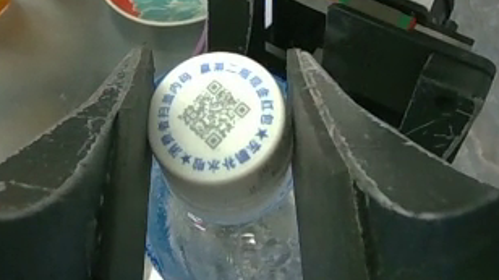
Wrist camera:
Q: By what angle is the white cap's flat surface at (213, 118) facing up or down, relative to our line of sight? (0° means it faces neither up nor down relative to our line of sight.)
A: 25 deg up
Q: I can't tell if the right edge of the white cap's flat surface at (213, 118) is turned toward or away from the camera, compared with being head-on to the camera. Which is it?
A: toward
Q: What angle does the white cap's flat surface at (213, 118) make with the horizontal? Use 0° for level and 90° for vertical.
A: 5 deg
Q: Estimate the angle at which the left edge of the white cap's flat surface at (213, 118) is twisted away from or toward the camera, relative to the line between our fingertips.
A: 7 deg away
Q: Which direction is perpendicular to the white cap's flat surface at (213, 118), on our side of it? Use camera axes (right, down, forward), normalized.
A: [-0.09, -0.39, -0.92]
